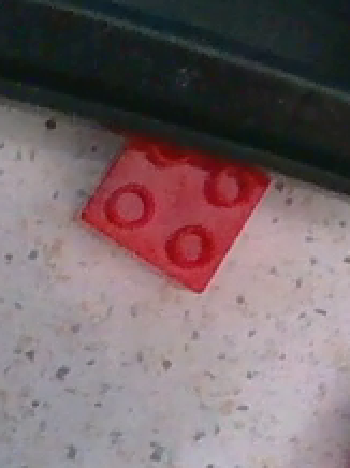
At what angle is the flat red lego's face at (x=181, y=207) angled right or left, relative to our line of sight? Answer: Right by 10 degrees
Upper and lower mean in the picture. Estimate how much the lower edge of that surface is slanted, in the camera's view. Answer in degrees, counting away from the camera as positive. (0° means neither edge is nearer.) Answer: 0
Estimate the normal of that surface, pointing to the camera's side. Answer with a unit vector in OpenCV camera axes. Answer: x=0.17, y=0.03, z=-0.98
